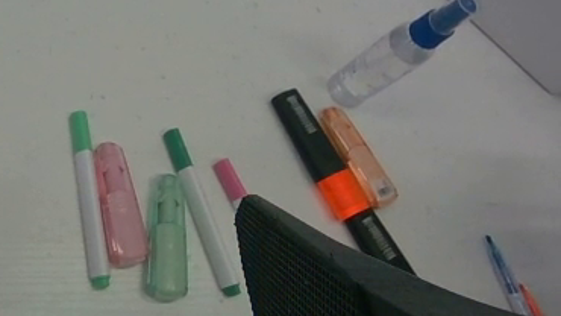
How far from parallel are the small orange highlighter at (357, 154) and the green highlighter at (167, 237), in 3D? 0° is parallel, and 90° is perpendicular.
29°
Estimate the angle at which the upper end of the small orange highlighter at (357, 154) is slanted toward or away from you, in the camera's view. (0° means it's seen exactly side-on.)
away by 5°
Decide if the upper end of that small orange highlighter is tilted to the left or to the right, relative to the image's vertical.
left
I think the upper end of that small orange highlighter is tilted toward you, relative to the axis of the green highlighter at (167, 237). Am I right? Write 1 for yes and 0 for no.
1
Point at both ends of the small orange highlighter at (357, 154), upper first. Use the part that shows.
(326, 108) and (389, 203)
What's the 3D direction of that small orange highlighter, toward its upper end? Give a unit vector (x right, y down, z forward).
x=-0.50, y=-0.85, z=0.14
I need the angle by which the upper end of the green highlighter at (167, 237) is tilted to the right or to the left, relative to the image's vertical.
0°
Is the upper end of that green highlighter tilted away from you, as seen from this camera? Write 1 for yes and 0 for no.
1
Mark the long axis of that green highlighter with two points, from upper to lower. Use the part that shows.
(167, 175) and (167, 301)
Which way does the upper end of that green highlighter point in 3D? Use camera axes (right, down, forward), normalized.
x=-0.08, y=-0.90, z=0.42
